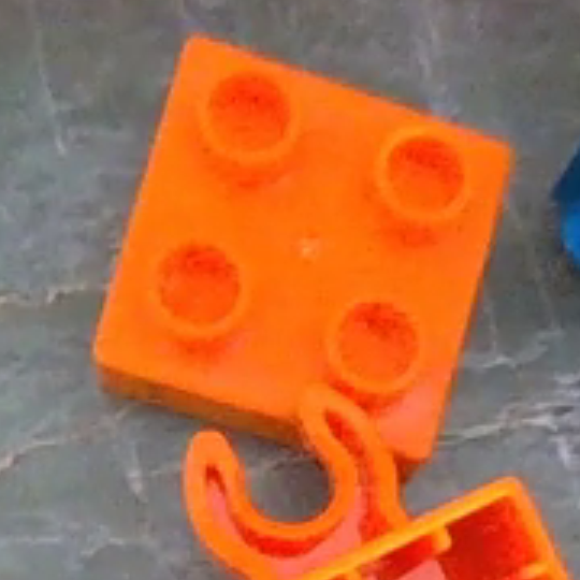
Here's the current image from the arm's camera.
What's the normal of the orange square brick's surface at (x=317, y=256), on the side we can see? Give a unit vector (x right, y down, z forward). x=0.09, y=-0.31, z=-0.95
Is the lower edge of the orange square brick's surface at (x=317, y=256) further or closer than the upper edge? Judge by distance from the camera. closer
